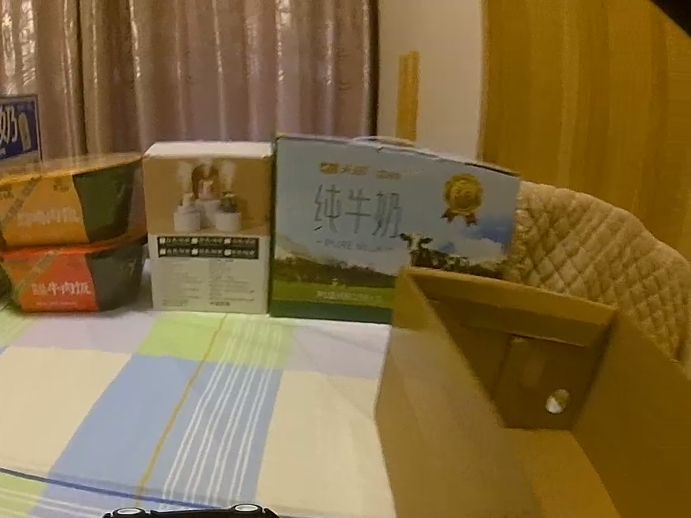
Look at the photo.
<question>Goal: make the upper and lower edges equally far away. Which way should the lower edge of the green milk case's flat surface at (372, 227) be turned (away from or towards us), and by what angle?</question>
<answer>turn it 14° towards us</answer>
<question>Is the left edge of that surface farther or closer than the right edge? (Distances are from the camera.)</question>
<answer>closer</answer>
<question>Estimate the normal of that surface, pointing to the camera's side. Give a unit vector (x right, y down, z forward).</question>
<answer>x=0.17, y=0.29, z=-0.94</answer>
